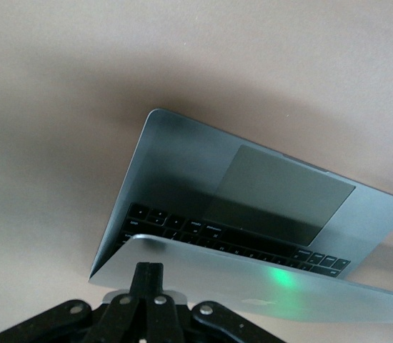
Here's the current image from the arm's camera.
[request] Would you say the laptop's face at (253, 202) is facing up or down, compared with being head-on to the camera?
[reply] Down.
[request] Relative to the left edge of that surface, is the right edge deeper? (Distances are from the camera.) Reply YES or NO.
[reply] YES
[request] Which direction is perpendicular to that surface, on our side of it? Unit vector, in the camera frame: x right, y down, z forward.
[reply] [0.19, 0.47, -0.86]
